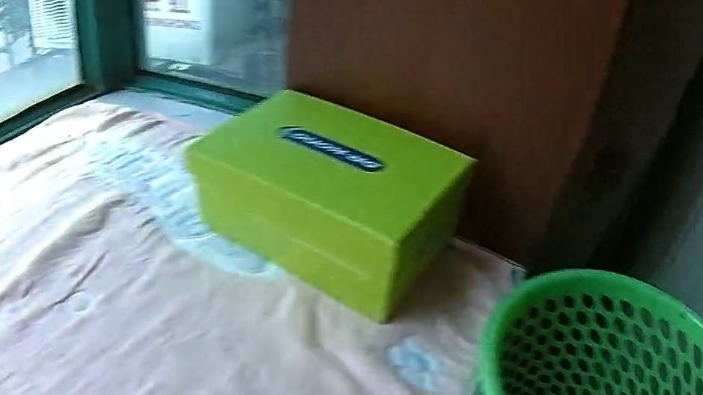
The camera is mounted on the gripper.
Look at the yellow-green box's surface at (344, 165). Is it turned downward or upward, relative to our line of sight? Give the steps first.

Normal (right, down, forward): [0.05, -0.78, -0.62]
Result: up

